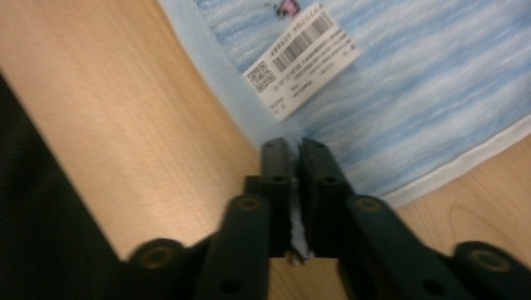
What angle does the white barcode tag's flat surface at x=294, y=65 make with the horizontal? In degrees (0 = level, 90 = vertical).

9 deg.

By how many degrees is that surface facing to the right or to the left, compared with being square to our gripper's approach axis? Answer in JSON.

{"direction": "left", "degrees": 4}

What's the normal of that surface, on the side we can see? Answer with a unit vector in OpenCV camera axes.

x=-0.05, y=-0.03, z=-1.00

